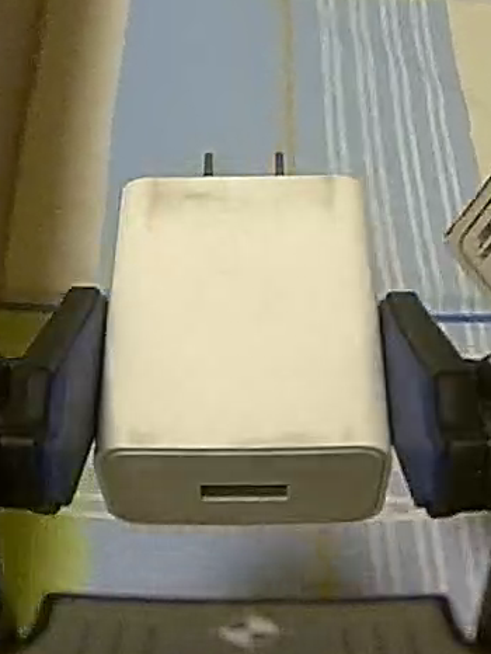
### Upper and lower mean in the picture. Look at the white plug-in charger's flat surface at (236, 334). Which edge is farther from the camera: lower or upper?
The upper edge

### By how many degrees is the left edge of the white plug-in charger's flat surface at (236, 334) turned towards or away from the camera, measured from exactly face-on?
3° away from the camera

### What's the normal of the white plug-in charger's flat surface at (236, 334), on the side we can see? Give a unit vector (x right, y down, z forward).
[-0.04, -0.51, -0.86]

